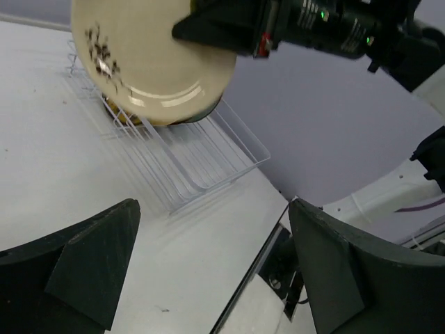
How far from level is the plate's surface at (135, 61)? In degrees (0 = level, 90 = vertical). 56°
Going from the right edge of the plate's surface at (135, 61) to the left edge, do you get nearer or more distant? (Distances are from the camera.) Nearer
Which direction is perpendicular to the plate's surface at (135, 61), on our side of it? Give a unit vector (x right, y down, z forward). (0.46, 0.25, -0.85)
